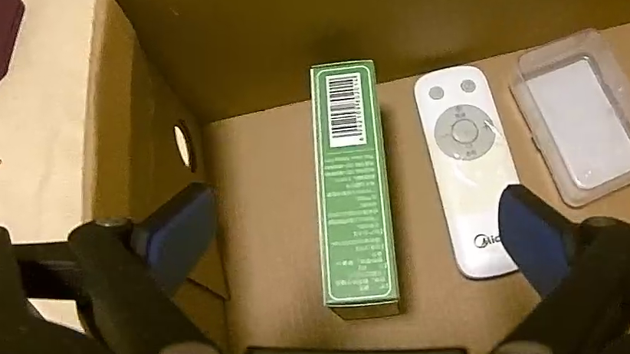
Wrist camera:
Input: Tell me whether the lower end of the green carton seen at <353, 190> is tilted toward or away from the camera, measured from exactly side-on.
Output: Toward
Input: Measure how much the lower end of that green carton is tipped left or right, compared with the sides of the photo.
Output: 5° right
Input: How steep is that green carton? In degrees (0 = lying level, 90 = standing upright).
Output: 0°
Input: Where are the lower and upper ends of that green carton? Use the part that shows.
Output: <365, 318> and <343, 61>
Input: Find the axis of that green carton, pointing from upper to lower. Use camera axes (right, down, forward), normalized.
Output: [0.05, 0.93, -0.35]
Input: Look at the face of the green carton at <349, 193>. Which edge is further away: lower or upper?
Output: Upper
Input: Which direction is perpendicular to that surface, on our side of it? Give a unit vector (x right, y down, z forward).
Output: [-0.18, -0.34, -0.92]
